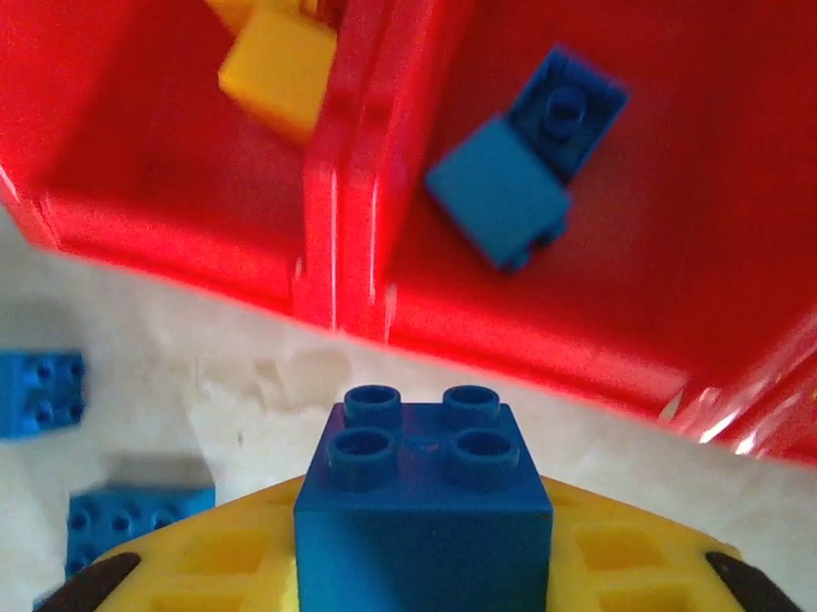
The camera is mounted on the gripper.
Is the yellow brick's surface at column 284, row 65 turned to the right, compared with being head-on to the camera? no
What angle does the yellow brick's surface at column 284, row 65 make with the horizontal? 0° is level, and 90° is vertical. 2°
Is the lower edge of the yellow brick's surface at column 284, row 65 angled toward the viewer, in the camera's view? yes
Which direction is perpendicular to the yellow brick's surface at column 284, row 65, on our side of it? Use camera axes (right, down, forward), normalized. x=-0.07, y=-0.07, z=-0.99
